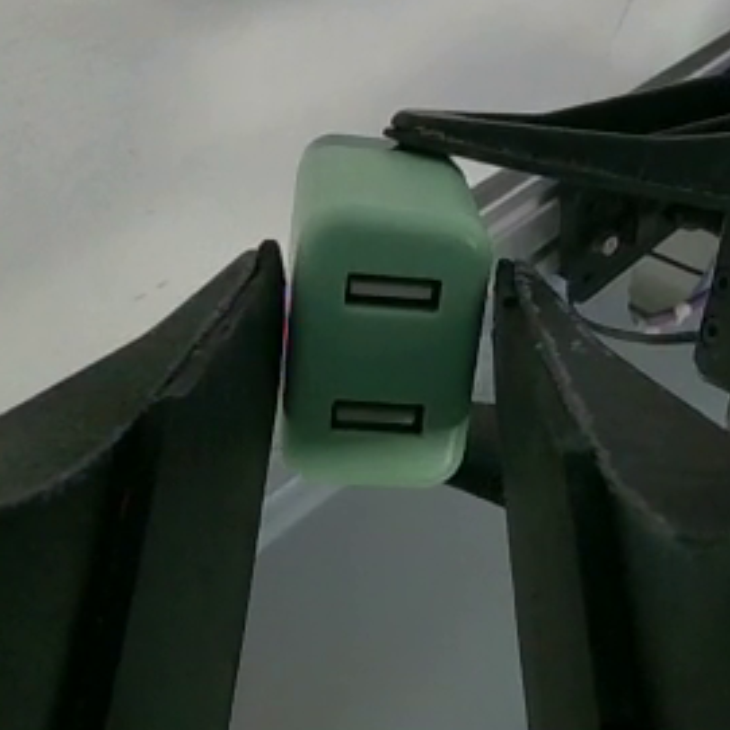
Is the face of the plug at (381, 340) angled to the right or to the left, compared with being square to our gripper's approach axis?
right
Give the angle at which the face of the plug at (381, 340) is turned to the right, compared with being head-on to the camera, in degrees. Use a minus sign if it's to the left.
4
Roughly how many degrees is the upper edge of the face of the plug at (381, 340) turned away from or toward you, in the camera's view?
24 degrees toward
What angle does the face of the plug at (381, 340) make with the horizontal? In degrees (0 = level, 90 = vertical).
40 degrees
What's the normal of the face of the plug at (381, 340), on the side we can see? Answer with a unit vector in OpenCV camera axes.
[0.05, 0.42, -0.91]
